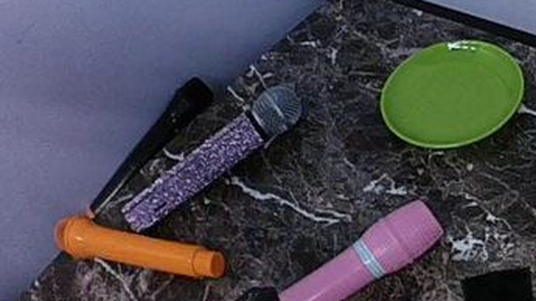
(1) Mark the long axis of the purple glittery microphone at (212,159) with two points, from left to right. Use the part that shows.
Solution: (127,222) and (298,98)
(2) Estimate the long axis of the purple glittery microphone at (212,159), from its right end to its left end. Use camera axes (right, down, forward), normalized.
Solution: (-0.81, 0.58, 0.07)
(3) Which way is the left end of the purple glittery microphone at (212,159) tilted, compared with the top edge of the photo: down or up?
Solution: down
